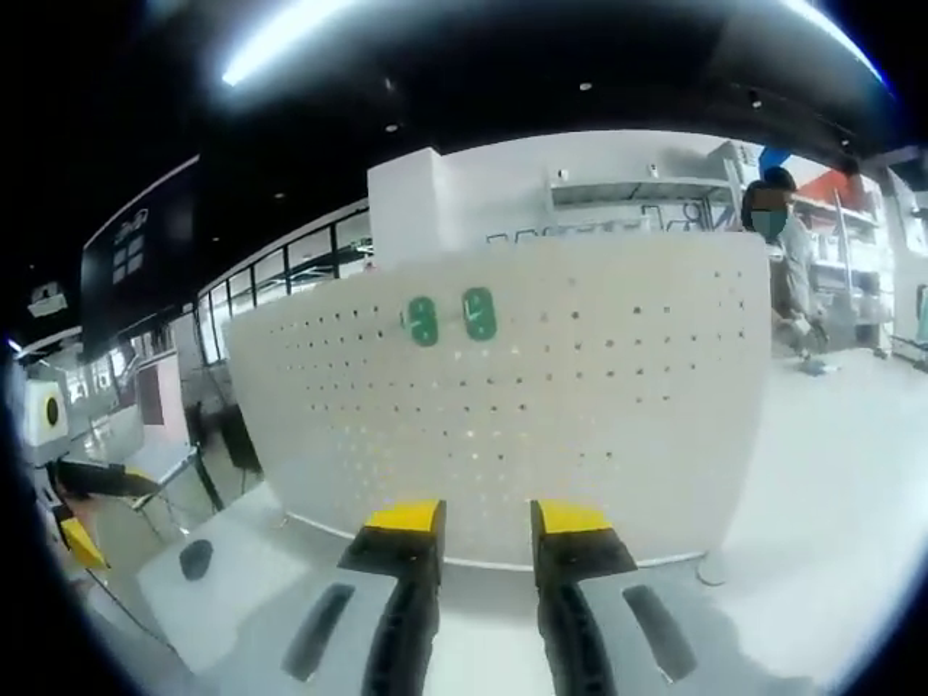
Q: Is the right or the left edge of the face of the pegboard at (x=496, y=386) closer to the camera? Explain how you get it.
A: Normal (right, down, forward): [-0.31, 0.21, -0.93]
Result: right
